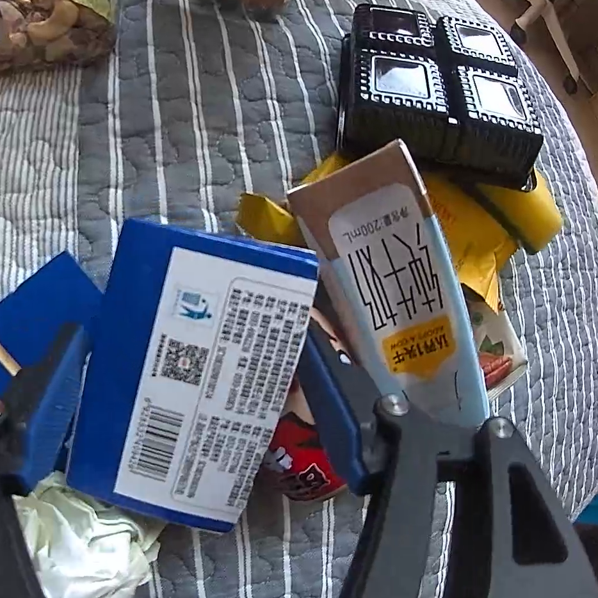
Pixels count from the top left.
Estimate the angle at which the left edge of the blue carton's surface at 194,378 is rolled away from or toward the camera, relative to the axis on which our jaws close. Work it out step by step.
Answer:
Normal (right, down, forward): [0.14, 0.09, -0.99]
Line between the fingertips: [0.96, -0.02, 0.29]
Result: 9 degrees away from the camera
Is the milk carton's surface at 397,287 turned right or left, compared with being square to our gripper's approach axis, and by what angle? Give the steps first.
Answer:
Normal (right, down, forward): [-0.19, 0.23, -0.95]
Fingers: [-0.27, -0.42, 0.87]
Result: 28 degrees left
